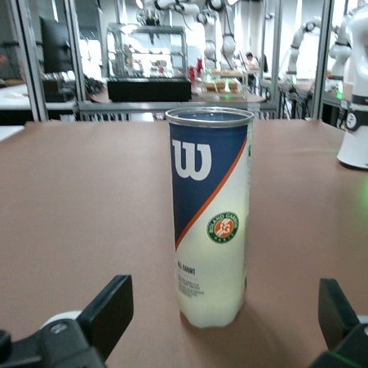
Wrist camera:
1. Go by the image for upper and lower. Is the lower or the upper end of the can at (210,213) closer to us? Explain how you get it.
Ends: lower (212,326); upper (209,107)
Axis, upper to lower (right, down, forward): [0.05, 0.92, 0.39]
Result: Upper.
